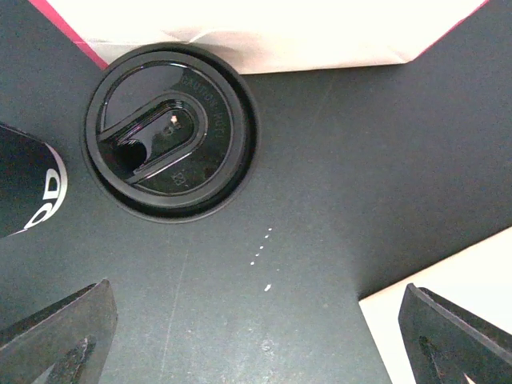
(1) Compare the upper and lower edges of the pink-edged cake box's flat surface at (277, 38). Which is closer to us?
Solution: Upper.
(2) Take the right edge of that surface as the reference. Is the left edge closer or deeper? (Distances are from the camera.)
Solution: Closer.
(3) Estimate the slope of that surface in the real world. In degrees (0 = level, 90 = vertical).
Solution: 88°.
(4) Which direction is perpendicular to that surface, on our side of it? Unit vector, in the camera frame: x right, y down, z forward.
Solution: (0.09, 1.00, -0.02)
